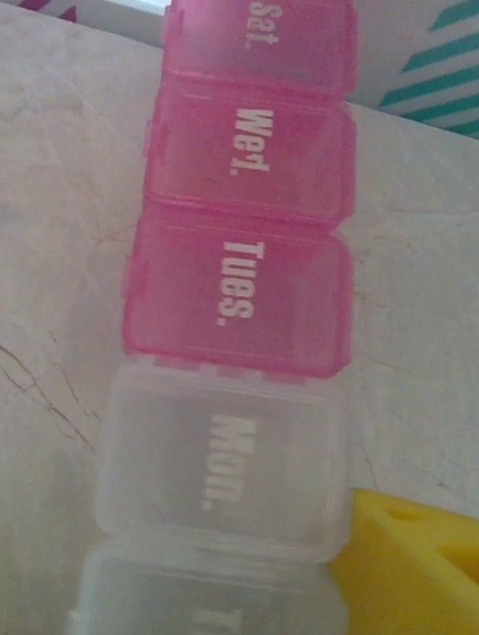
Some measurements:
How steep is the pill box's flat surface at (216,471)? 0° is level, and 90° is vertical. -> 8°
